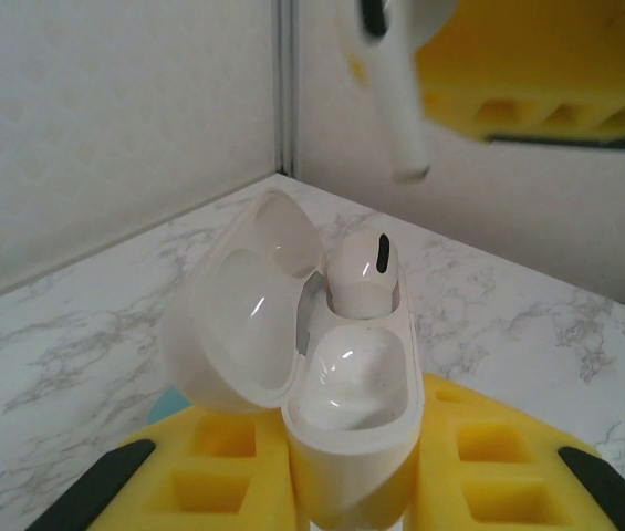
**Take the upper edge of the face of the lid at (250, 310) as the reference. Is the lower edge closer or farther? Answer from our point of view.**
Closer.

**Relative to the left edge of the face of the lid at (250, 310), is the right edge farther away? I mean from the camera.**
Yes.

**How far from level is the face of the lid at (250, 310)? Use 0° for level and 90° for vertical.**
43 degrees.

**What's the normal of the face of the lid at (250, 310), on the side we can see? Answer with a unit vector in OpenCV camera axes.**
(0.70, -0.55, -0.46)

